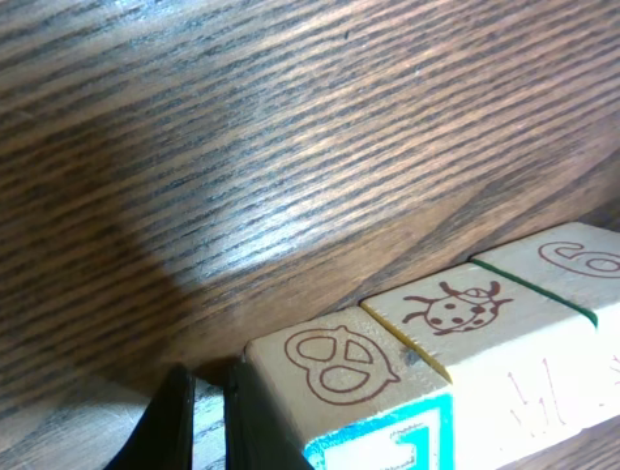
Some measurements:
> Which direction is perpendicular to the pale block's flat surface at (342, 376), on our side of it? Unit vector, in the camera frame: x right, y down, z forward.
x=-0.13, y=-0.89, z=-0.43
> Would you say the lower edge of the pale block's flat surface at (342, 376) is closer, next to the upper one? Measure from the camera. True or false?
true
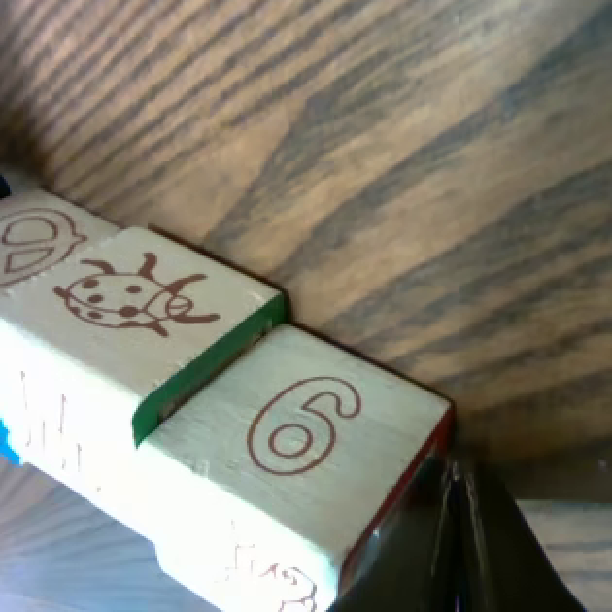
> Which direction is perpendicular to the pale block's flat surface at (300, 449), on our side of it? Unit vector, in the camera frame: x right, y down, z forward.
x=-0.03, y=-0.72, z=-0.69
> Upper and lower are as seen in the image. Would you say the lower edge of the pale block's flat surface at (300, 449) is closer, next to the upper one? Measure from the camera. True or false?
true
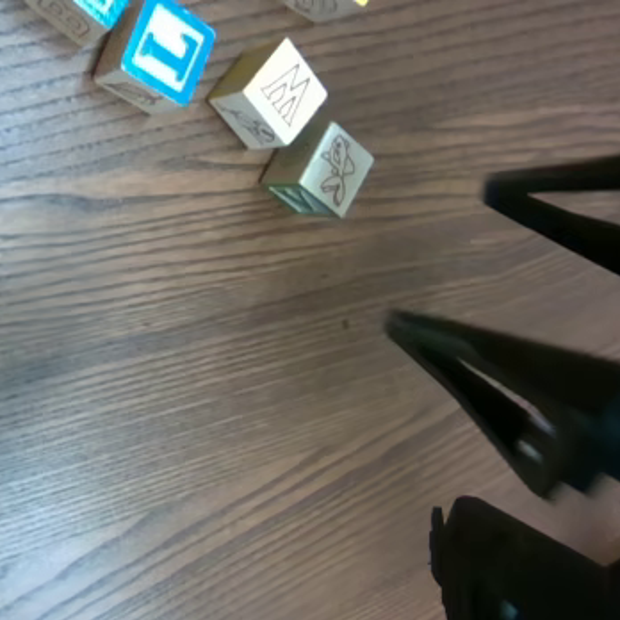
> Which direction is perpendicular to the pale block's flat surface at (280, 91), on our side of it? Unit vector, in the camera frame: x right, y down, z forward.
x=0.62, y=0.21, z=-0.75
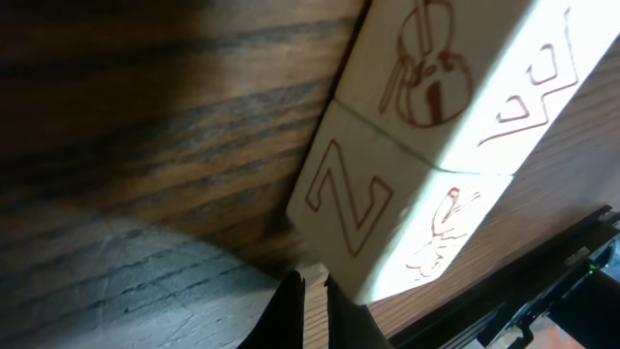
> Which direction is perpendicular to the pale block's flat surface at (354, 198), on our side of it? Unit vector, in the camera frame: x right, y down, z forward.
x=-0.74, y=0.00, z=-0.67
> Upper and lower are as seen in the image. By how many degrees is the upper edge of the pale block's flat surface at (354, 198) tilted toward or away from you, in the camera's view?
4° toward me
